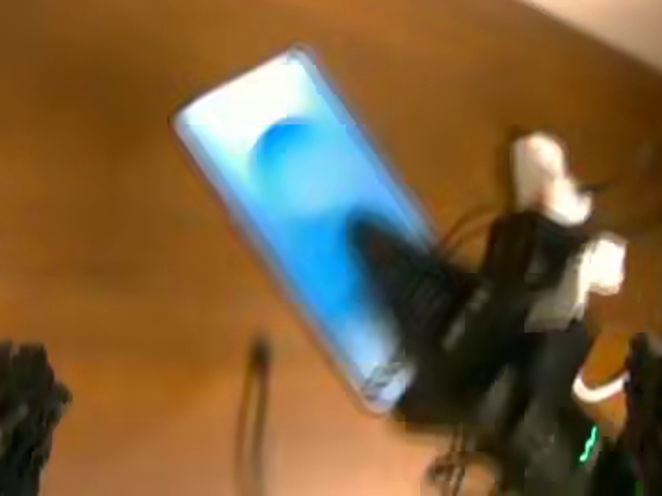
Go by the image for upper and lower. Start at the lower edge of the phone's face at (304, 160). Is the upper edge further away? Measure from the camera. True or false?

true

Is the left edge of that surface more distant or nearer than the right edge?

nearer

